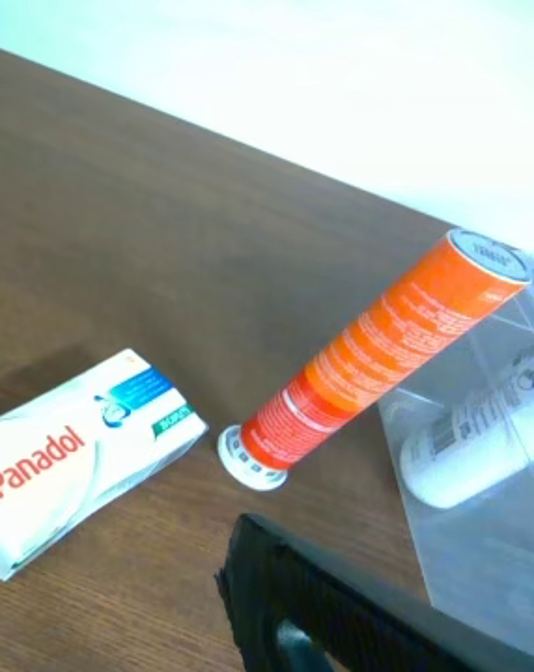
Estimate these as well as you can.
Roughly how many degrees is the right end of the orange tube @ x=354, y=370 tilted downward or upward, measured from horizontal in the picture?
Upward by 40°
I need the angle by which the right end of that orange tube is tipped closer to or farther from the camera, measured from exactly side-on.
Closer to the camera by 32°
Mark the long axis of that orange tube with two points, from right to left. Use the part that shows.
x=505, y=246 and x=231, y=472
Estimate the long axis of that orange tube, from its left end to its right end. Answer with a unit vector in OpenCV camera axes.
[0.55, -0.64, -0.54]
